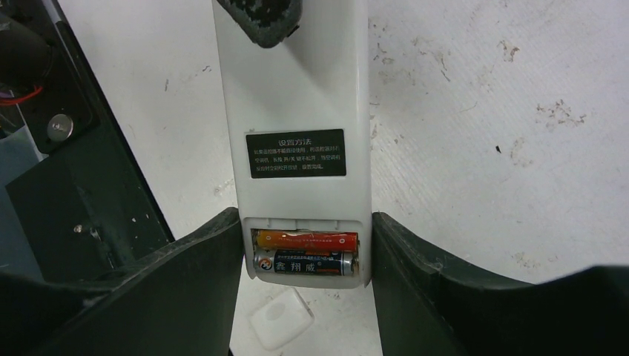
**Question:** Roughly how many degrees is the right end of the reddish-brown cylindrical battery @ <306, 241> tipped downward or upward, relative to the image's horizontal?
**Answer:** 2° down.

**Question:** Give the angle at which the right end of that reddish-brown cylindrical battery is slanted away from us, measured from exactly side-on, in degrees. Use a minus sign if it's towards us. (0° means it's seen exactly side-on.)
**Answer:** -15

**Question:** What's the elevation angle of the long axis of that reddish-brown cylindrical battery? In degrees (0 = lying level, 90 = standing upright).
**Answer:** 5°.

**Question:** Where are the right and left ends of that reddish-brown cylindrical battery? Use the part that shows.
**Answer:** <357, 243> and <254, 238>

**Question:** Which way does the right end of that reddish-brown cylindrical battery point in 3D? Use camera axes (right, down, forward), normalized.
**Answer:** [0.97, 0.00, -0.22]

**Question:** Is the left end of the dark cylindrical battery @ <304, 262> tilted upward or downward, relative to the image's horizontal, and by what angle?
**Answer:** 3° up.

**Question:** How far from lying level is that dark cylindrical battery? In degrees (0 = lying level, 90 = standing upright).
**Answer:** 4°.

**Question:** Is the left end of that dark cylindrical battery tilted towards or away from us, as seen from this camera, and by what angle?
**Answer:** 14° away.

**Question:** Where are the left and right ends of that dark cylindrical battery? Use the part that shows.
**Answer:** <254, 260> and <354, 265>

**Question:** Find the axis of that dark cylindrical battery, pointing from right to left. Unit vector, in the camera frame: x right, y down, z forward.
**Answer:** [-0.98, 0.01, 0.21]

